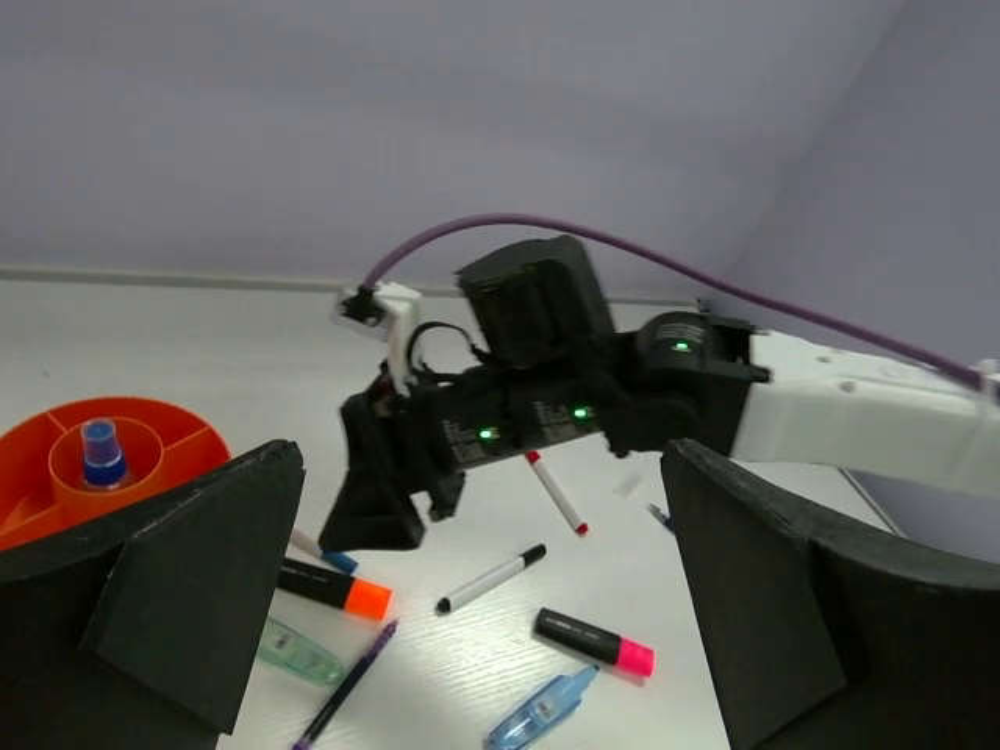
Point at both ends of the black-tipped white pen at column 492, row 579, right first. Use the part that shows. column 545, row 549 and column 437, row 611
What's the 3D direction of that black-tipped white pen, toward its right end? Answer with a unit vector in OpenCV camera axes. (0.75, -0.22, 0.63)
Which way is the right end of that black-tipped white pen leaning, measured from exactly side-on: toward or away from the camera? away
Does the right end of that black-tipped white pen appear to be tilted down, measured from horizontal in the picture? no
